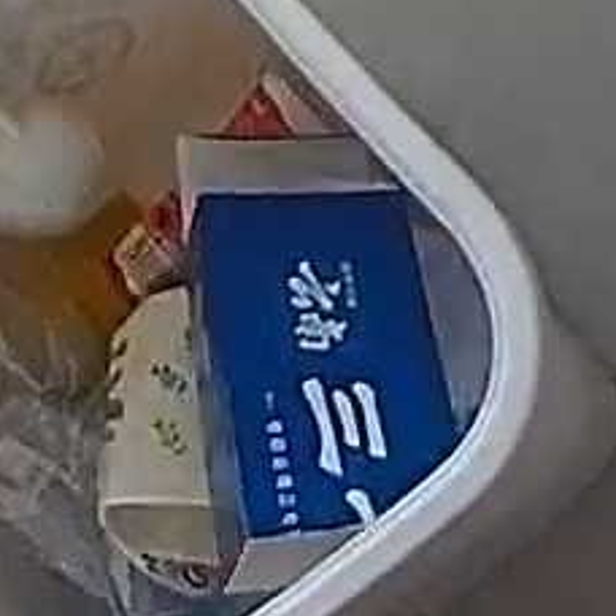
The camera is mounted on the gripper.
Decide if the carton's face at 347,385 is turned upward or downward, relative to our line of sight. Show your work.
Normal (right, down, forward): [-0.11, -0.45, -0.89]
Result: up

